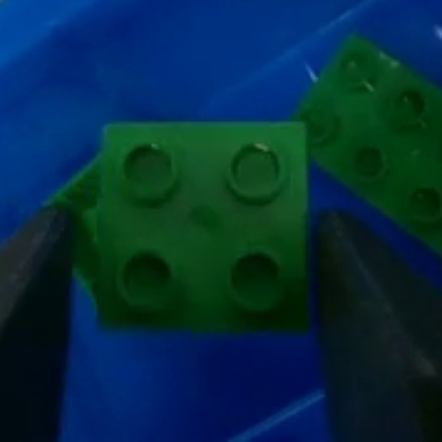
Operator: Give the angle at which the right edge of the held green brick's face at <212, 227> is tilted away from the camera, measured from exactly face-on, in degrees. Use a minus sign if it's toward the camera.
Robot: 2
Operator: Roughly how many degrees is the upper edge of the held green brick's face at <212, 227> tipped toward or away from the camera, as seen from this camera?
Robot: 4 degrees away
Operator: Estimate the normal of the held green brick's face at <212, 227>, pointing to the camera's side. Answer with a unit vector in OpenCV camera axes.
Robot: (0.04, -0.08, -1.00)
